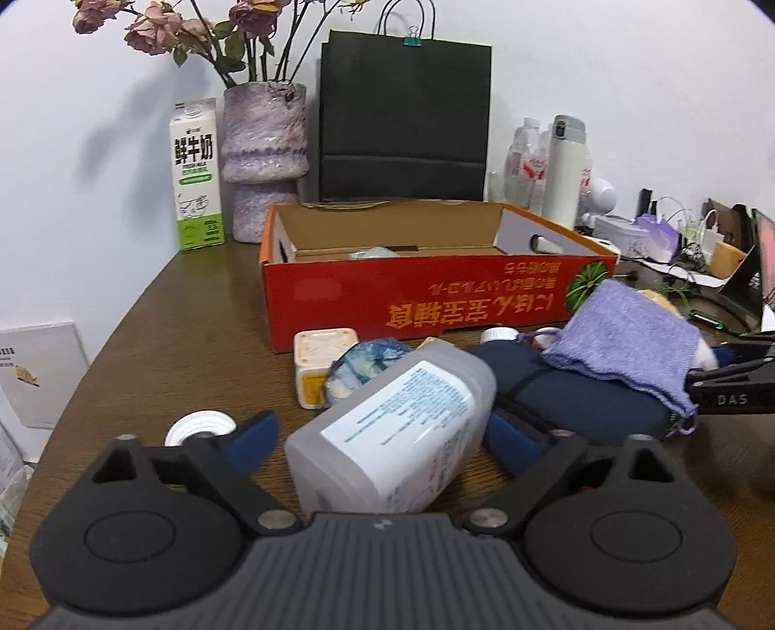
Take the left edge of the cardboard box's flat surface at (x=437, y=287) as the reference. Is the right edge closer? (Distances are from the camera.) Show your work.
Normal (right, down, forward): (0.26, 0.51, -0.82)
Result: no
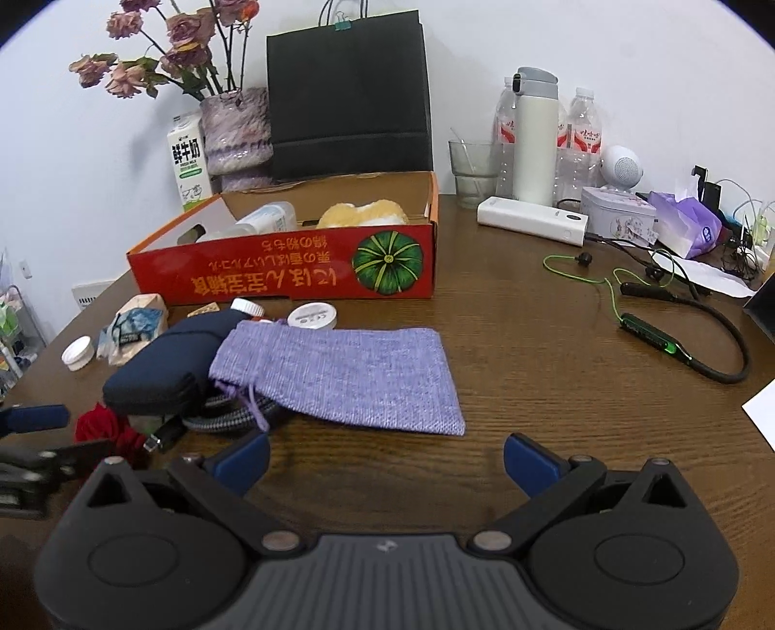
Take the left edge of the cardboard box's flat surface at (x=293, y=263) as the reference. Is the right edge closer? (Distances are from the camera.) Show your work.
Normal (right, down, forward): (-0.10, 0.60, -0.80)
Result: yes
